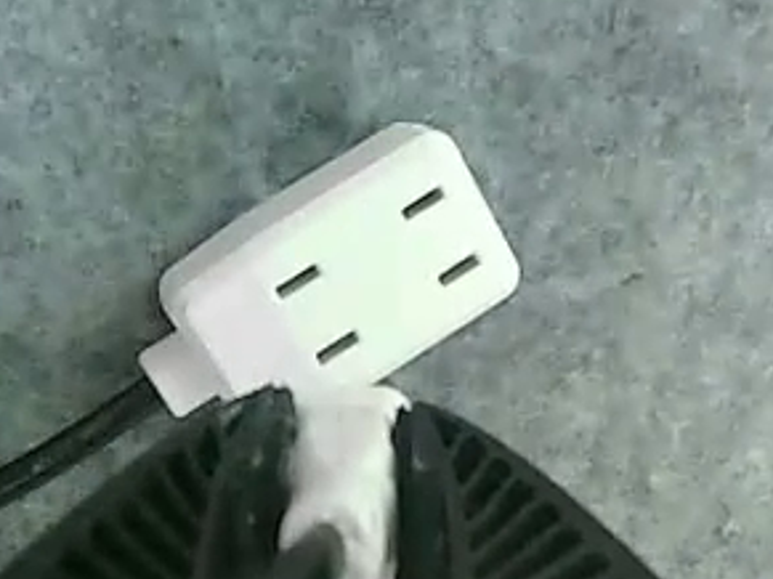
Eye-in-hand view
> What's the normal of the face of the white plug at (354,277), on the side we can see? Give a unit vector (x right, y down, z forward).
[0.28, 0.17, -0.94]
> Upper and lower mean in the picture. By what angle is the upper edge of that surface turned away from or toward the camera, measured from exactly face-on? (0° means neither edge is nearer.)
9° toward
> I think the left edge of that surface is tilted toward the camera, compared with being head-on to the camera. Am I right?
yes
